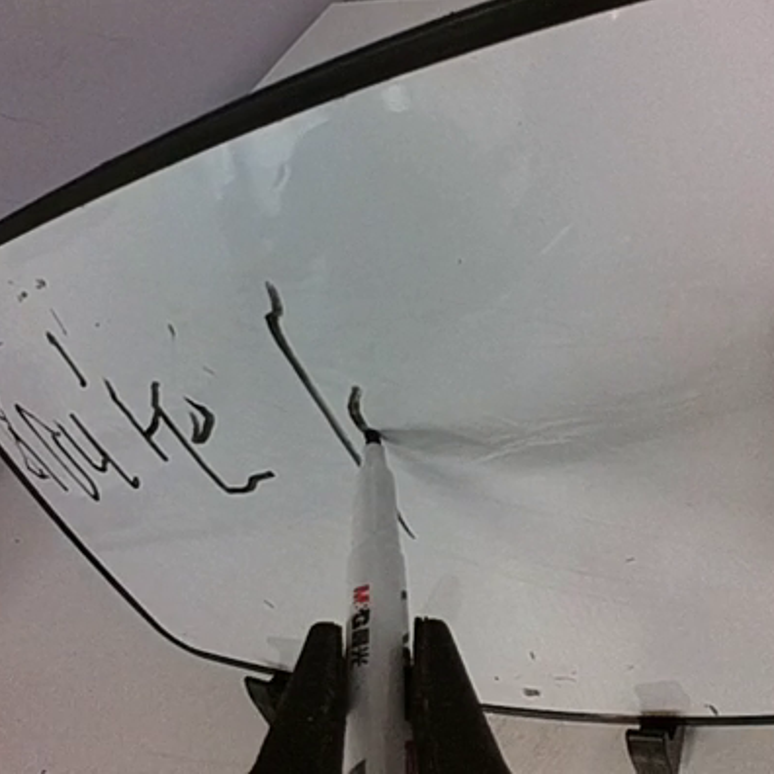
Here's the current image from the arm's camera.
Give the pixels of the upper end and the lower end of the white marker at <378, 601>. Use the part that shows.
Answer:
<378, 430> and <377, 773>
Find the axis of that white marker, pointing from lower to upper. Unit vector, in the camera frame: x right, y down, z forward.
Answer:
x=-0.01, y=-0.43, z=0.90
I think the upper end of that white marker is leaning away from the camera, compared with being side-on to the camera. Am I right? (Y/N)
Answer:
Y
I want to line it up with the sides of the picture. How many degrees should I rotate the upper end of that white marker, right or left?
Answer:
0°.
